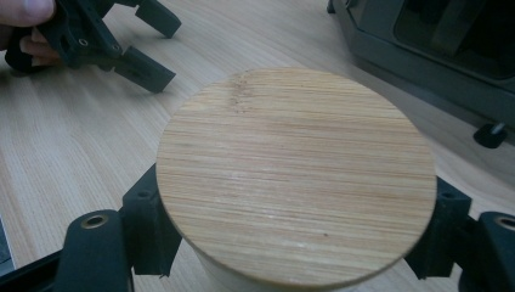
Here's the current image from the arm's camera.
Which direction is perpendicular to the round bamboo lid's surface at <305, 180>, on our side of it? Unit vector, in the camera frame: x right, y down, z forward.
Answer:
x=0.00, y=-0.64, z=-0.77
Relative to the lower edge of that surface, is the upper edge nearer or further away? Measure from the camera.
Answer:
Further away
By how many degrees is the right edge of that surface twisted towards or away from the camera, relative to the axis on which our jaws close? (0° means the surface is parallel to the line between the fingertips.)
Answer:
0°
